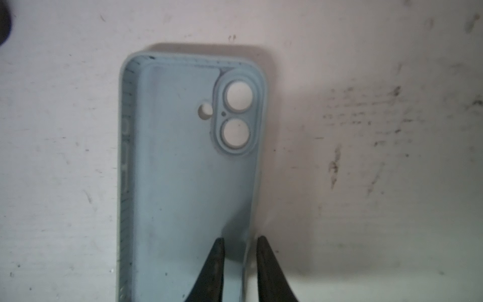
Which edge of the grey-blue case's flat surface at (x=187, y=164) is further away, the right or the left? The left edge
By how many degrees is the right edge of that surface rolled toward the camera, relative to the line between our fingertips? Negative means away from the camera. 5
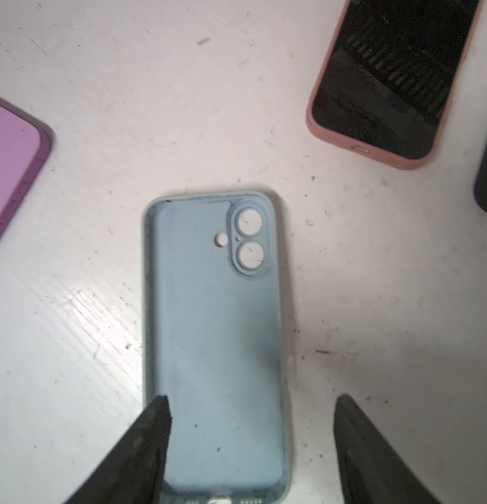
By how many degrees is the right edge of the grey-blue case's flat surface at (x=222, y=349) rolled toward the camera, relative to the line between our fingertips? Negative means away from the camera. 3
